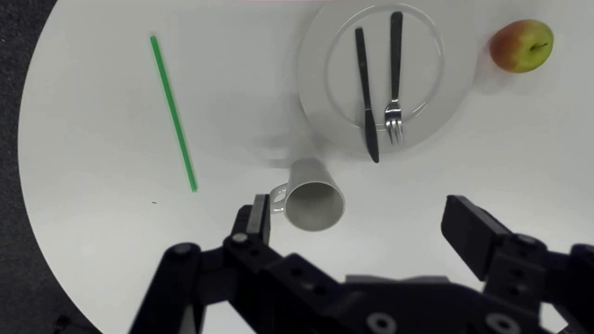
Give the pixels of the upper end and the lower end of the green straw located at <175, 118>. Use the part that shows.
<152, 35> and <195, 191>

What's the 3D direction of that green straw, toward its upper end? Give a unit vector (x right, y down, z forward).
[-0.10, -0.89, -0.44]

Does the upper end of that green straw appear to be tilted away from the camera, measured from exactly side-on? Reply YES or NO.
NO

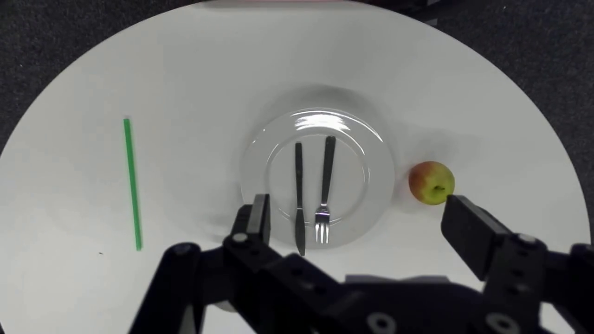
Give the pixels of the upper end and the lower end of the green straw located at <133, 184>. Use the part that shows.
<126, 118> and <139, 250>

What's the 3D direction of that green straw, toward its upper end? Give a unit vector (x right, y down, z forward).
[0.08, -0.94, -0.32]

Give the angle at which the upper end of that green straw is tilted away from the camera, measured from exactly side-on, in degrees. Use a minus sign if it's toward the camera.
-22

